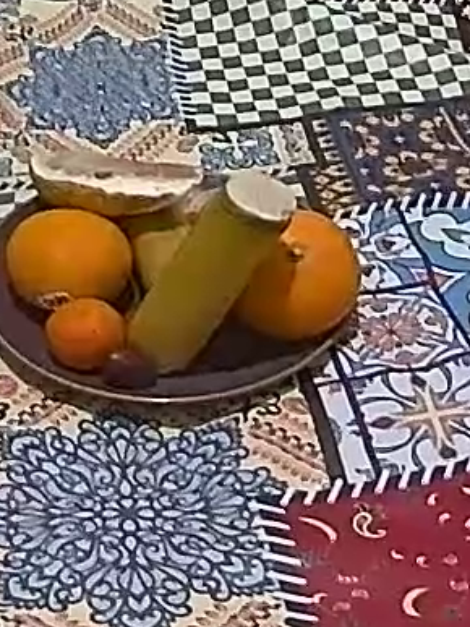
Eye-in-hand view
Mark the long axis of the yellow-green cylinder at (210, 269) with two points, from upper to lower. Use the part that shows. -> (272, 174) and (146, 362)
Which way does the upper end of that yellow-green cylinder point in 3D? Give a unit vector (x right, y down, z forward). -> [0.46, -0.72, -0.52]
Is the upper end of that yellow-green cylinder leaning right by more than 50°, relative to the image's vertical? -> no
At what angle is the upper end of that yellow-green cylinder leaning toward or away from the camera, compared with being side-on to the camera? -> 30° toward the camera
